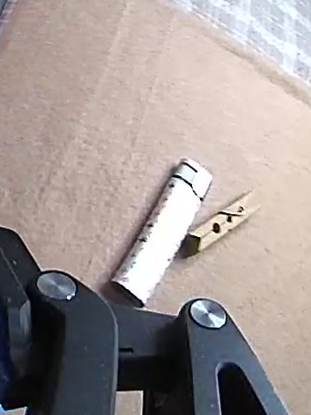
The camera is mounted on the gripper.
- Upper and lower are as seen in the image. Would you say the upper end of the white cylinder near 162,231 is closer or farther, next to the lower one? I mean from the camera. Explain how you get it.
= Ends: upper 194,161; lower 126,299
Axis, lower to upper (right, down, forward): x=0.39, y=-0.78, z=0.49
Result: farther
